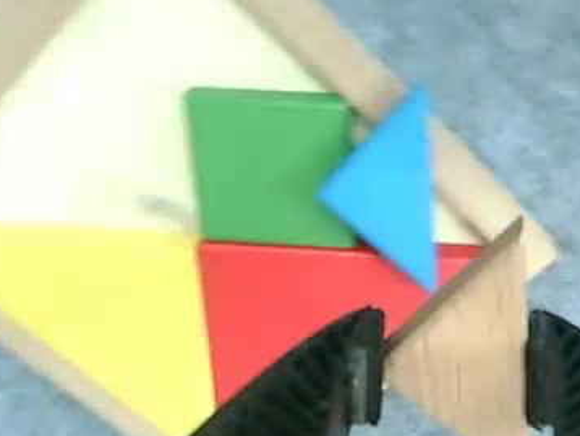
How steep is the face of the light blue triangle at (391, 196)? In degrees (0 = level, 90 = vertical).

15°.

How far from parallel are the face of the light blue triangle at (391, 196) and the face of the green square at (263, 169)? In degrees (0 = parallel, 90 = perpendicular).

15°.

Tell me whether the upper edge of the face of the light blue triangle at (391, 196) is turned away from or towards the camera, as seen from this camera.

Towards the camera.

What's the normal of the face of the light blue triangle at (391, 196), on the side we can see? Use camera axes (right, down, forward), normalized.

[-0.07, 0.17, -0.98]

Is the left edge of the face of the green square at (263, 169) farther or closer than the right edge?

Farther.

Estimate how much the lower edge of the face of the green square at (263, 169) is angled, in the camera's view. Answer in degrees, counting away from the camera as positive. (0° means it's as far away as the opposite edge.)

19

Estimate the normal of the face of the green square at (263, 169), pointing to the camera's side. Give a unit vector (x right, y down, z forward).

[-0.20, 0.38, -0.90]

